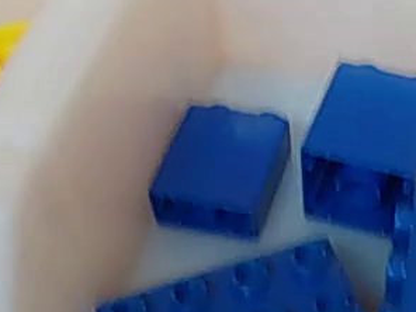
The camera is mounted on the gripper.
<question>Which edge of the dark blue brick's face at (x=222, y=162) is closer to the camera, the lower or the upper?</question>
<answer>Lower.</answer>
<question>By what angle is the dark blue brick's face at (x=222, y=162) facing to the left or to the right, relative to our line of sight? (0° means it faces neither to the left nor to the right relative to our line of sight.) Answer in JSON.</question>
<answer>{"direction": "left", "degrees": 6}</answer>
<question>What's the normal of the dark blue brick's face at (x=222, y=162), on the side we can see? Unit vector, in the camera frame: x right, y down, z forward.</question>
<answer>x=-0.09, y=-0.67, z=-0.73</answer>
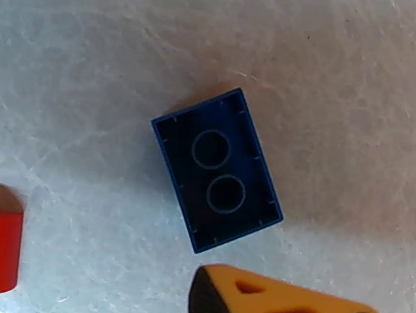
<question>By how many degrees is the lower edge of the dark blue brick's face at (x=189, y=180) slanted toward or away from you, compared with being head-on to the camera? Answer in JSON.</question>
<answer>{"direction": "away", "degrees": 7}</answer>
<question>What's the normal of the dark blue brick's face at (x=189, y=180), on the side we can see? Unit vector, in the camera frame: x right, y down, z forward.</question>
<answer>x=0.09, y=0.07, z=-0.99</answer>
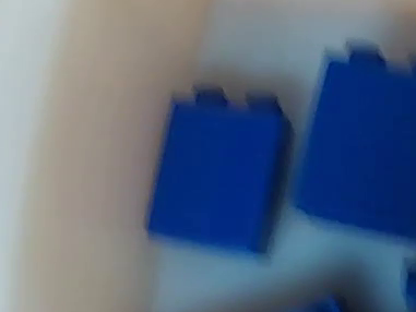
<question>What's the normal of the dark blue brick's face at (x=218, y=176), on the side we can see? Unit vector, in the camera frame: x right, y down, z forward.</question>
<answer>x=-0.30, y=-0.18, z=-0.93</answer>
